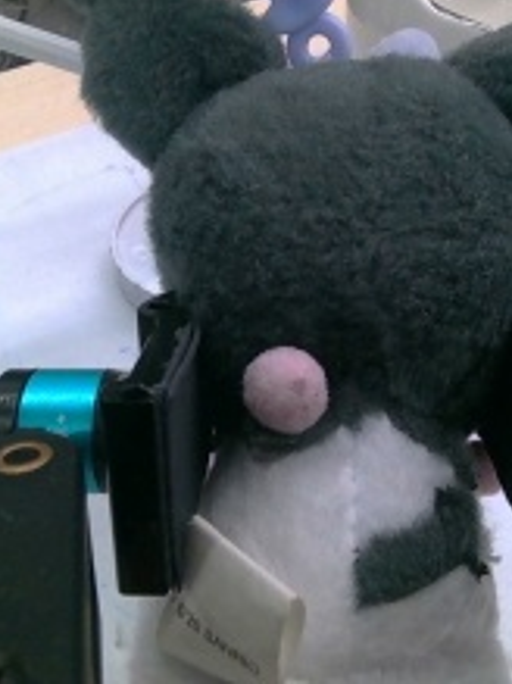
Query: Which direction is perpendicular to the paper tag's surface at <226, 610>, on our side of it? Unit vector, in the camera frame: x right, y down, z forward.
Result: (-0.52, 0.05, -0.85)
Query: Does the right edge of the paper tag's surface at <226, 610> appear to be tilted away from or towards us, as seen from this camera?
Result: Towards.
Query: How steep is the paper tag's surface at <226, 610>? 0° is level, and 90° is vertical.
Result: 45°.
